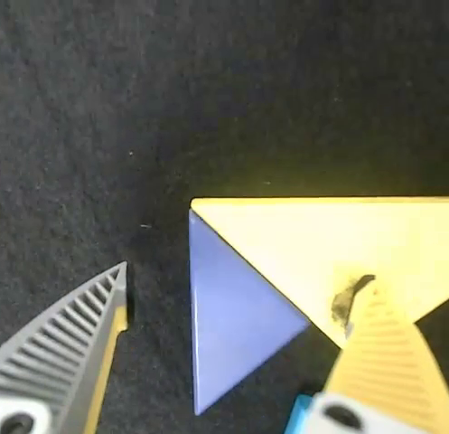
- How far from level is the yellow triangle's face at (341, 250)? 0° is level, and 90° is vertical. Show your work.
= Normal (right, down, forward): (-0.01, 0.31, -0.95)
Up: (0.02, 0.28, -0.96)
Result: 2 degrees
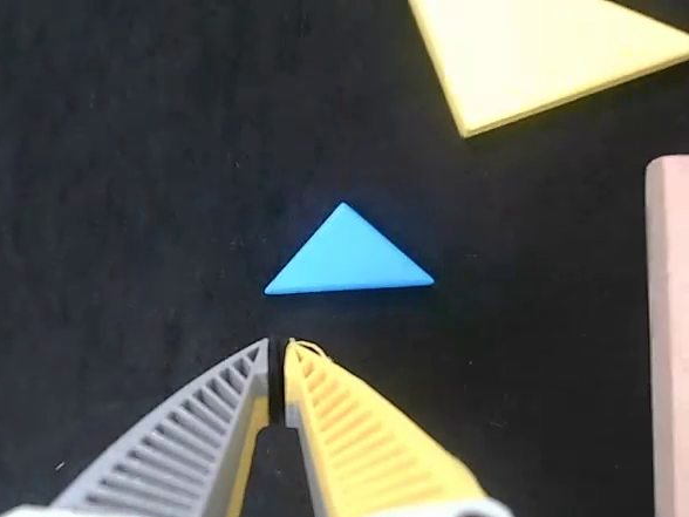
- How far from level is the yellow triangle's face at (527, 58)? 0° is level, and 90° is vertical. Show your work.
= Normal (right, down, forward): (0.00, -0.15, -0.99)
Up: (-0.01, -0.09, -1.00)
Result: 4 degrees
